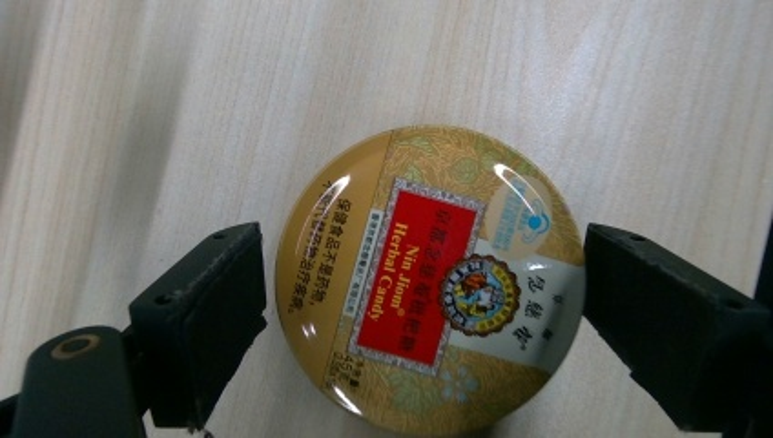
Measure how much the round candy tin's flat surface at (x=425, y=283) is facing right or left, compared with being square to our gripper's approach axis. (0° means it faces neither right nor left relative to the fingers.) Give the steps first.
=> Normal (right, down, forward): [-0.01, 0.01, -1.00]
Fingers: [0.00, -0.30, 0.95]
Result: 1° left
